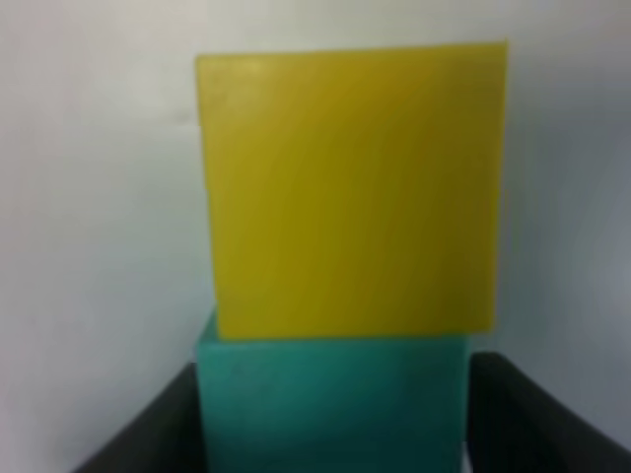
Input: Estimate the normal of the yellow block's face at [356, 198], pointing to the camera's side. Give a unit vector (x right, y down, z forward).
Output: x=0.00, y=0.30, z=-0.95
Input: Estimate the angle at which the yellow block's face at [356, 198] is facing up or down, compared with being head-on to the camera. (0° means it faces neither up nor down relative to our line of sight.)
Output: 14 degrees down
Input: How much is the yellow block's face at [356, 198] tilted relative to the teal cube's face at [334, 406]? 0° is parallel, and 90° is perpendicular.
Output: 2 degrees
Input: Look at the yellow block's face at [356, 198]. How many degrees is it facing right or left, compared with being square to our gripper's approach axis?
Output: 2 degrees left
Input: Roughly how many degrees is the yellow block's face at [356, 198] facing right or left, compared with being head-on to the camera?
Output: 4 degrees right
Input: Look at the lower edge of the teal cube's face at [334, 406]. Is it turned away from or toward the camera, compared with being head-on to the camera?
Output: away
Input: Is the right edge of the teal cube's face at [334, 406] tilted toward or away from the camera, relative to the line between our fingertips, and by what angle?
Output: 2 degrees toward
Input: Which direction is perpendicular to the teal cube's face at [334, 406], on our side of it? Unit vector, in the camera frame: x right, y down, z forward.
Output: x=-0.01, y=0.33, z=-0.95
